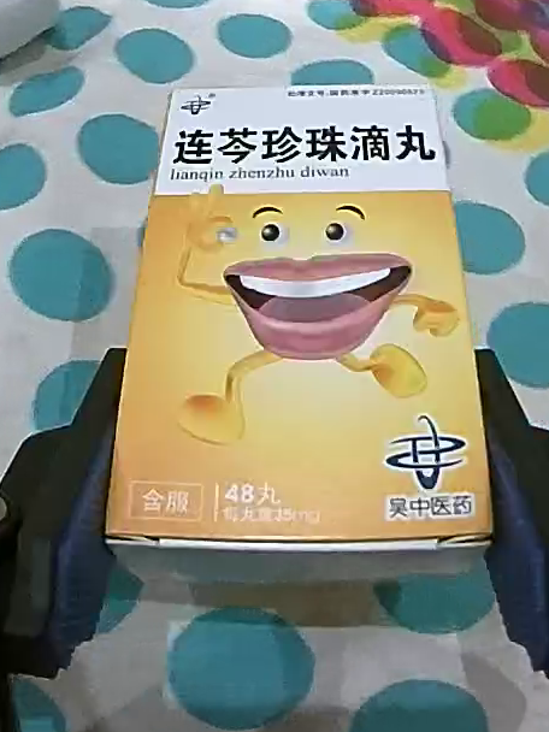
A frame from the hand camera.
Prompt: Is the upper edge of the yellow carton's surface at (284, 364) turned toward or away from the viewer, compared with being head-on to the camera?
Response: Away from the viewer

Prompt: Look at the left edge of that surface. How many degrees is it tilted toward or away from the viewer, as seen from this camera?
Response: Away from the viewer by 2°

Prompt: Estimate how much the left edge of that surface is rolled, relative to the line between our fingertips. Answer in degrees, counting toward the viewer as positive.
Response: -1

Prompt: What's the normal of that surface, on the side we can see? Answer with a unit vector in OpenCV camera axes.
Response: (-0.05, -0.45, -0.89)

